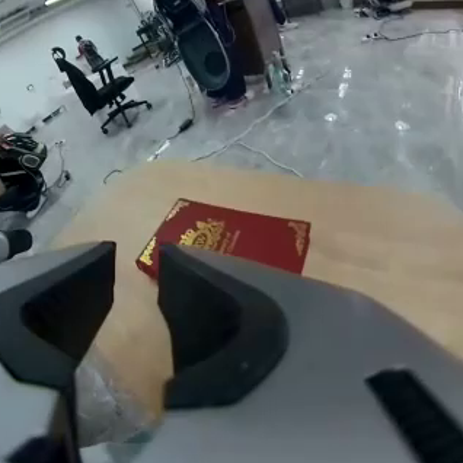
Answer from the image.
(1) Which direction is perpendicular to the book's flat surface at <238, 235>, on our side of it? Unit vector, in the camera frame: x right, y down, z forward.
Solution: (-0.21, -0.51, -0.83)
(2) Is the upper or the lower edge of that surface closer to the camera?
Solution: the lower edge
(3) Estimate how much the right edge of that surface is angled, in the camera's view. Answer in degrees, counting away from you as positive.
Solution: -13
